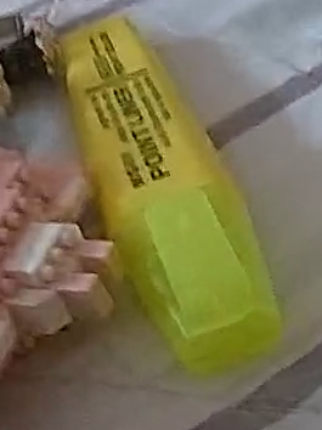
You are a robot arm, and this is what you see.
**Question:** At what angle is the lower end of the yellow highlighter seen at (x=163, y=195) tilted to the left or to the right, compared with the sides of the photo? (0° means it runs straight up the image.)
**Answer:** right by 23°

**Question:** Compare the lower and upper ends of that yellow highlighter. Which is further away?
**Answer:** upper

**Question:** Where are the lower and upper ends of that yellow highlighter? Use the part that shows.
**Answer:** (x=238, y=368) and (x=91, y=21)

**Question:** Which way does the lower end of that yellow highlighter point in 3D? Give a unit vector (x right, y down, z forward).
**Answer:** (0.28, 0.67, -0.69)

